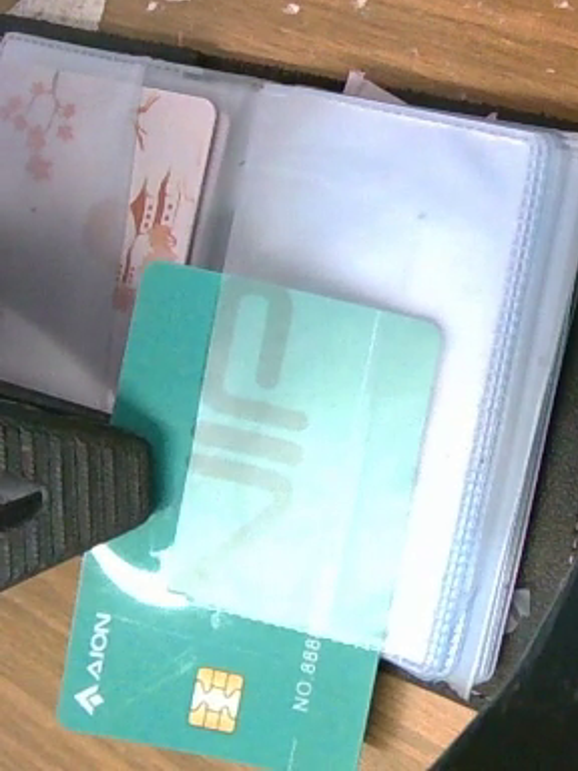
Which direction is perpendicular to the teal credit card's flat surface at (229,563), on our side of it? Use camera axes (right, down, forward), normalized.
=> x=-0.42, y=0.14, z=-0.89
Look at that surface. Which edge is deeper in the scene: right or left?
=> left
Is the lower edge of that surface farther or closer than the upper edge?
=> farther
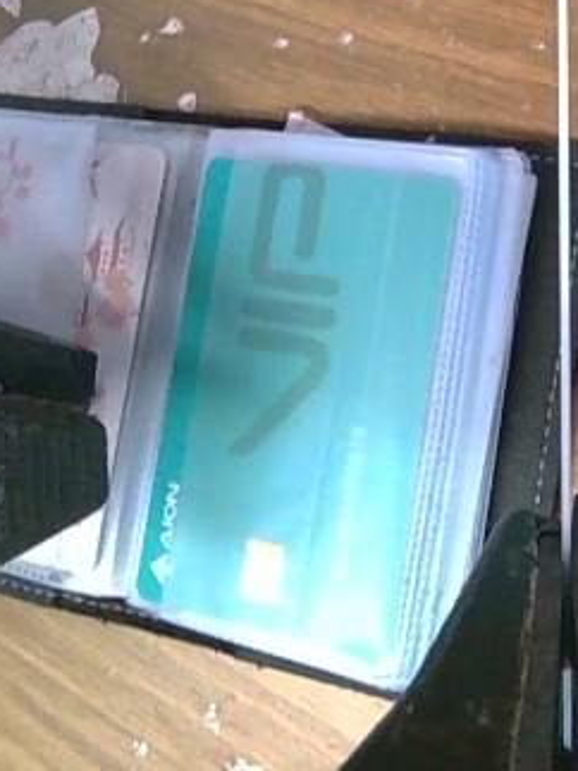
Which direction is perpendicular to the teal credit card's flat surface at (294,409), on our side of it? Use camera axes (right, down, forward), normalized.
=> x=-0.53, y=0.01, z=-0.85
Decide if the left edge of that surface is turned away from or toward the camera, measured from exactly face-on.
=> away
